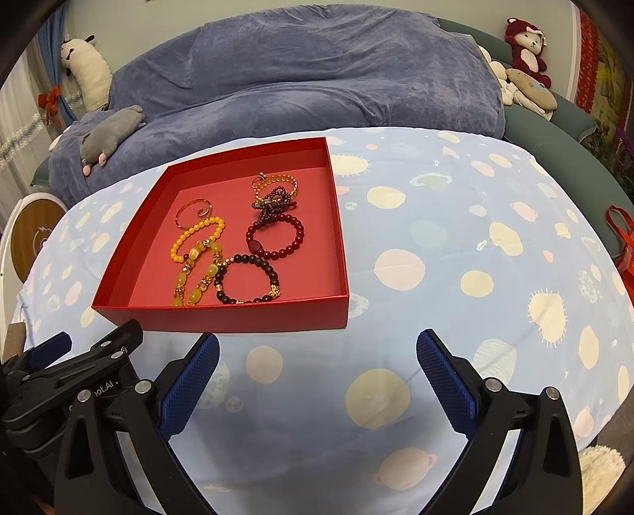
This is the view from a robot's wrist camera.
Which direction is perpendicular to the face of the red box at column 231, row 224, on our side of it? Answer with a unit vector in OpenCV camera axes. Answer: [-0.08, -0.62, -0.78]
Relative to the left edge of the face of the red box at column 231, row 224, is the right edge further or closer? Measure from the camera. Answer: closer
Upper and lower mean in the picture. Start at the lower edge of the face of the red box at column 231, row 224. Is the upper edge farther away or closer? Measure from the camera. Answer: farther away
